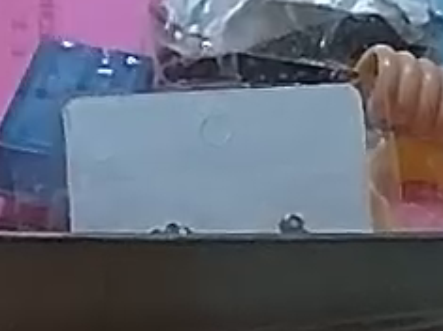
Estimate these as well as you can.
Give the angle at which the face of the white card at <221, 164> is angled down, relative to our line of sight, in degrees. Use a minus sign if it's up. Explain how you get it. Normal (right, down, forward): x=0.16, y=-0.14, z=-0.98
Result: -8
